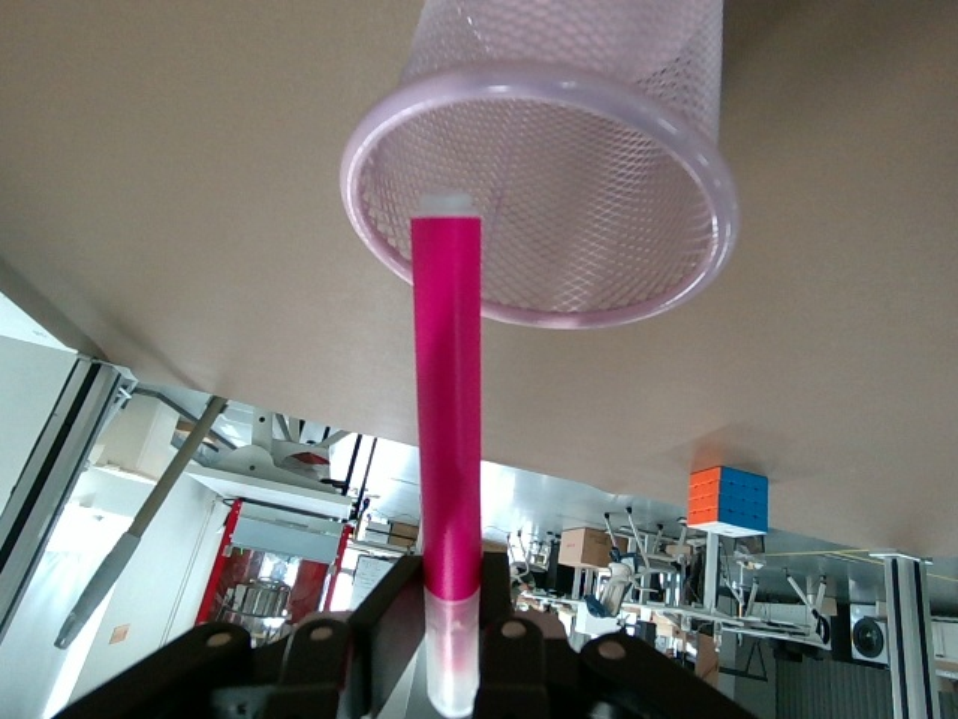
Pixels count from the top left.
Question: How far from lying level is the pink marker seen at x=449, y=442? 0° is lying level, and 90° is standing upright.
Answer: 51°

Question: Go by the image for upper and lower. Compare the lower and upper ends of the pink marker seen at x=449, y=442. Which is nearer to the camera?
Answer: Upper

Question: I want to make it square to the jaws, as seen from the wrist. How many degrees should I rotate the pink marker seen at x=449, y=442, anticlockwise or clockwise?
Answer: Turn it 2° anticlockwise

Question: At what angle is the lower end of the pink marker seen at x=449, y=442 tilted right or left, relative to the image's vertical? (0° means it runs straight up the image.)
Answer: 0°

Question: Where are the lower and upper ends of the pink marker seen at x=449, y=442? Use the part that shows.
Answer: x=451, y=717 and x=447, y=195

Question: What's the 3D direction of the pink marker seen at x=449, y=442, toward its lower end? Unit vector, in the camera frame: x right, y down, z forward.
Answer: [-0.01, 0.96, 0.28]

